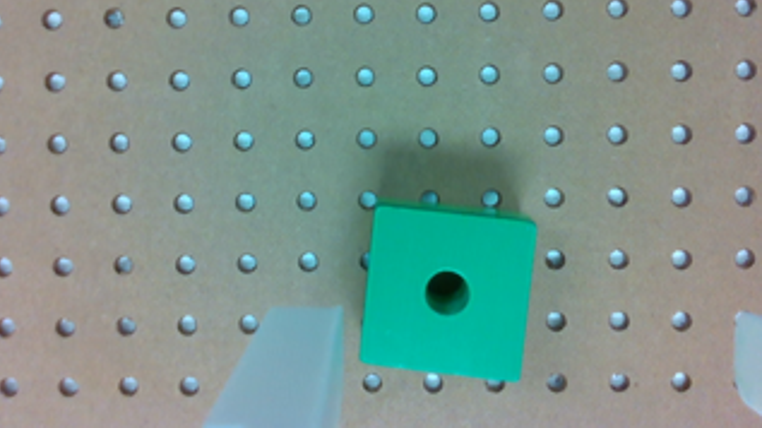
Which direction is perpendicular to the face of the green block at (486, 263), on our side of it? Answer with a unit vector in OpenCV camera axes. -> x=-0.01, y=0.16, z=-0.99
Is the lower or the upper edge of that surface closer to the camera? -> upper
